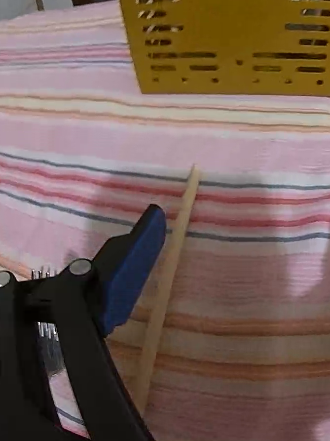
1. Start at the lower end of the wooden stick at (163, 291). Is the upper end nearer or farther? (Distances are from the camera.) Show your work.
Ends: upper (198, 167); lower (135, 412)
Axis, lower to upper (right, down, forward): (0.30, -0.87, 0.40)
Result: Farther
